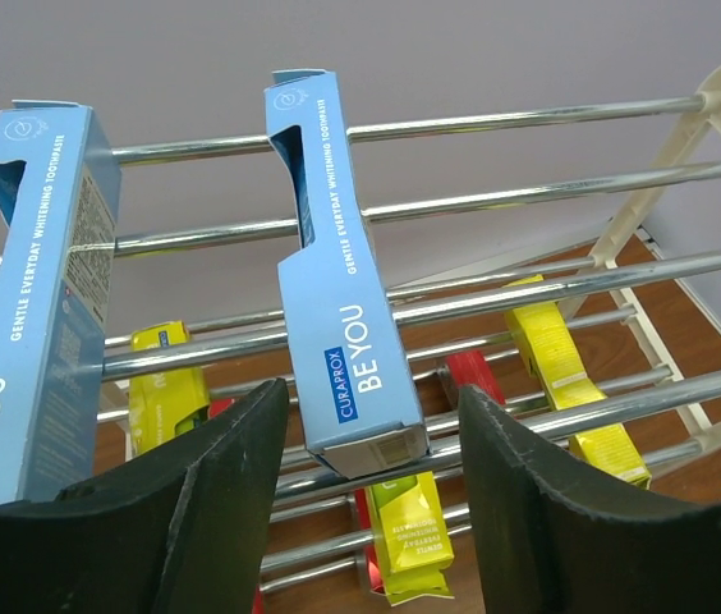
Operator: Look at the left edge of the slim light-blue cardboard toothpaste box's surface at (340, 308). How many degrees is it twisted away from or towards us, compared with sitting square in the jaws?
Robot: 3° away.
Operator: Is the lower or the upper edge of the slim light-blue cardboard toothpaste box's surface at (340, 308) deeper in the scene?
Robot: Upper.
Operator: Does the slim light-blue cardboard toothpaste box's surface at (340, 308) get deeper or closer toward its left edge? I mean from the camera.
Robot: Deeper.
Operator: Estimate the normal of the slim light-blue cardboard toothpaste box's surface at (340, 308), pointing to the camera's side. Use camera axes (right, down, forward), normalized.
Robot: [-0.10, -0.51, -0.86]
